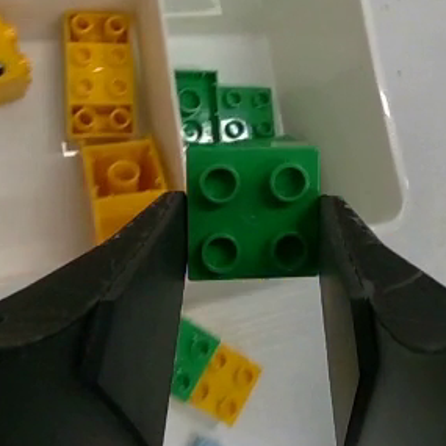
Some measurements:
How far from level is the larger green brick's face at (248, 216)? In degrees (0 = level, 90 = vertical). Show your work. Normal (right, down, forward): [-0.06, 0.17, -0.98]
Up: [0.27, -0.07, -0.96]
Result: 24°
